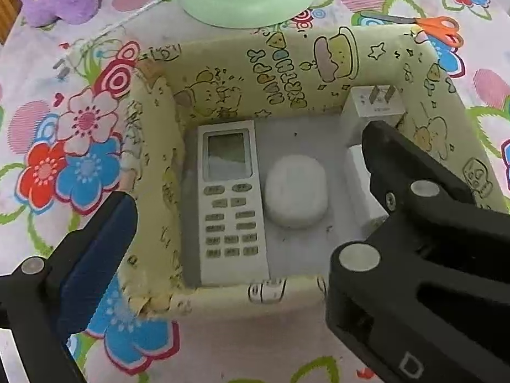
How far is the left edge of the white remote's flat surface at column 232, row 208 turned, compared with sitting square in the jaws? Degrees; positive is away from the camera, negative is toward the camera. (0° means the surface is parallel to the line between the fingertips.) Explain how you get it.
Normal (right, down, forward): [-0.06, -0.37, -0.93]
Line between the fingertips: [1.00, 0.01, -0.02]
Result: 2

